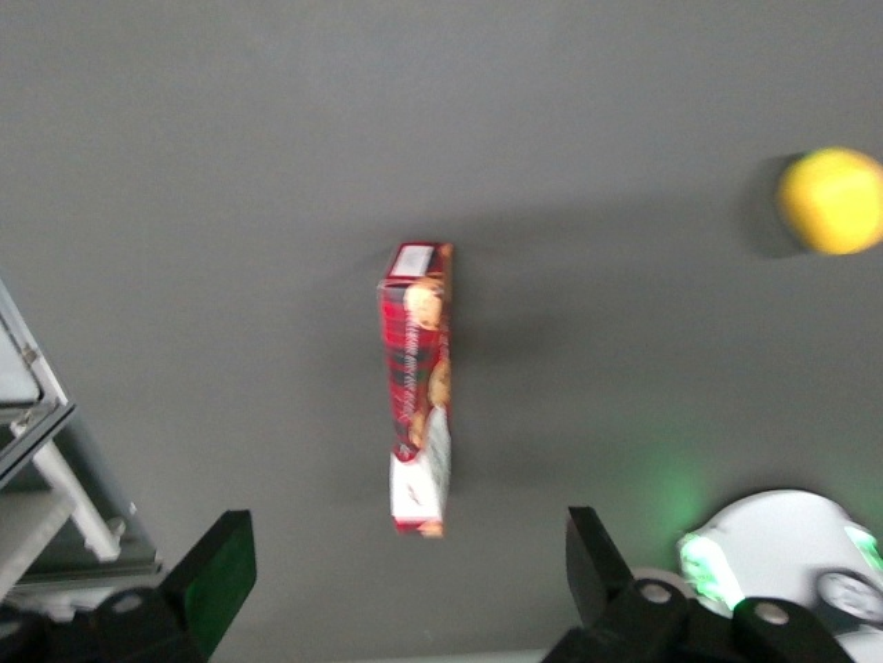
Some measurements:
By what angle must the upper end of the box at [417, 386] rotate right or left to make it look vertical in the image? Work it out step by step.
Ends: upper [413, 242]; lower [421, 537]
Result: turn it 2° right
